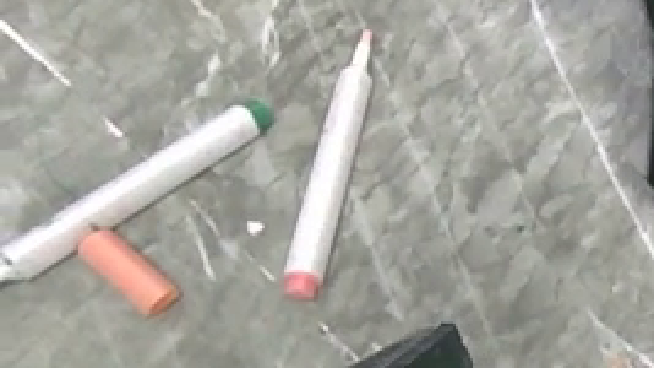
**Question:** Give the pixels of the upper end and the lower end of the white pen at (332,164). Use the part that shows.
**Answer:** (369,30) and (296,299)

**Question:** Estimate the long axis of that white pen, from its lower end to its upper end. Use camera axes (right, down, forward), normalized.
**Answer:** (0.23, -0.89, 0.40)

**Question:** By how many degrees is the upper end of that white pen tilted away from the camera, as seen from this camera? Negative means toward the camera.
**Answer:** 25

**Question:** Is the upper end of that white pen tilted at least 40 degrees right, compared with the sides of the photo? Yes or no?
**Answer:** no

